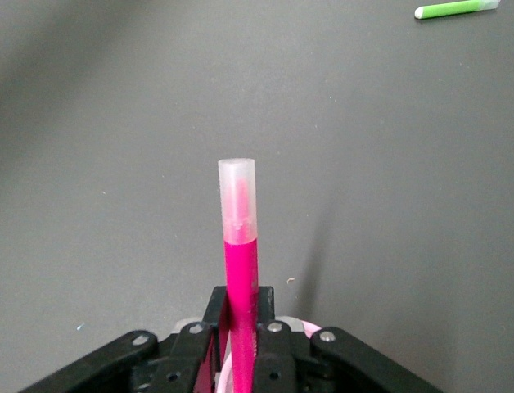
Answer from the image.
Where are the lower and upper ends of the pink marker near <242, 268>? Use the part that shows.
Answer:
<247, 392> and <237, 159>
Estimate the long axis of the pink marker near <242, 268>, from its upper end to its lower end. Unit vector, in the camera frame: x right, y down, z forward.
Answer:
[0.03, 1.00, 0.09]
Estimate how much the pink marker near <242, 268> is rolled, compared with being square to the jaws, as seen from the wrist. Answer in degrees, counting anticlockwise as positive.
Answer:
1
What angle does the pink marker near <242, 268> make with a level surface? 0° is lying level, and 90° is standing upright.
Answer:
30°.
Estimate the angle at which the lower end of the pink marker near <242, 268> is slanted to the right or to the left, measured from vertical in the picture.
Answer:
Right by 2°.
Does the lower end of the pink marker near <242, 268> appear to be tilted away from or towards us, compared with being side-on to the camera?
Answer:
Away.
